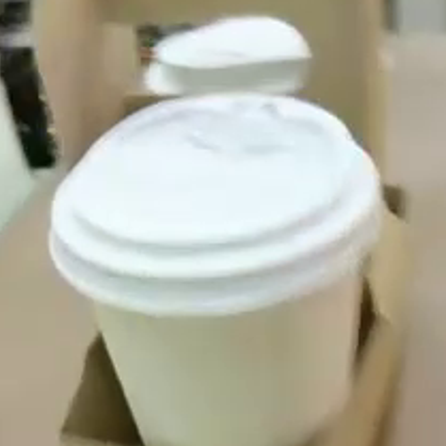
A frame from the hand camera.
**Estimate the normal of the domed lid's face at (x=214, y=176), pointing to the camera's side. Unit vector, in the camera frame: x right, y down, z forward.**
(-0.13, -0.73, -0.67)

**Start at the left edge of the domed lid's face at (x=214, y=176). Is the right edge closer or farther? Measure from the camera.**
closer

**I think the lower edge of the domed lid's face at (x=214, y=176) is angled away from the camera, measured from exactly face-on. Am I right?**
no

